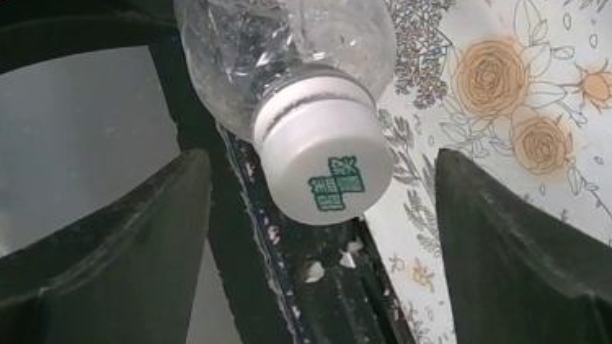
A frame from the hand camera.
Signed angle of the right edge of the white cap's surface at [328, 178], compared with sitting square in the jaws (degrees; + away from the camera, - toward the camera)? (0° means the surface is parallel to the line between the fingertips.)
9
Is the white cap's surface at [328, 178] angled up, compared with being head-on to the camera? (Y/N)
N
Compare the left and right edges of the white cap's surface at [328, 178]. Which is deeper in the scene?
Right
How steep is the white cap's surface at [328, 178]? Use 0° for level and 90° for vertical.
61°
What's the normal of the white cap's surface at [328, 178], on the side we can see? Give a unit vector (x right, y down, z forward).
x=0.13, y=0.62, z=-0.77
